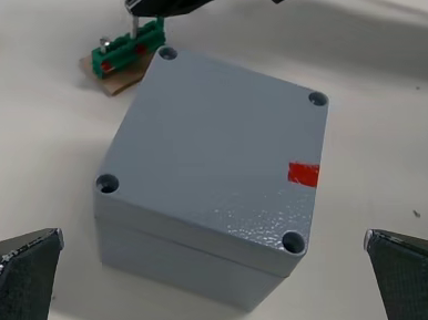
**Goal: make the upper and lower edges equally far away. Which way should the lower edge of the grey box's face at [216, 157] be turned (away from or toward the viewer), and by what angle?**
turn it away from the viewer by 37 deg

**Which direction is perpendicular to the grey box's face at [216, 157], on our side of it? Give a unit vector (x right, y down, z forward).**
x=0.21, y=-0.59, z=-0.78

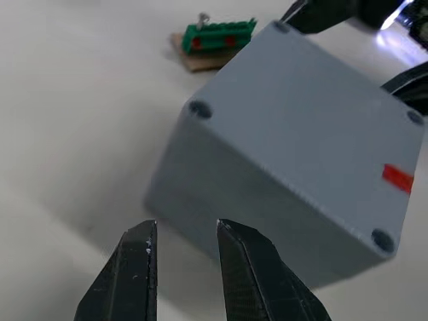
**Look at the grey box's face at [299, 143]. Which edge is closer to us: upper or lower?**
the lower edge

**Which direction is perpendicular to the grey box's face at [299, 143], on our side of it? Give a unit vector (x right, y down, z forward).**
x=0.41, y=-0.55, z=-0.73

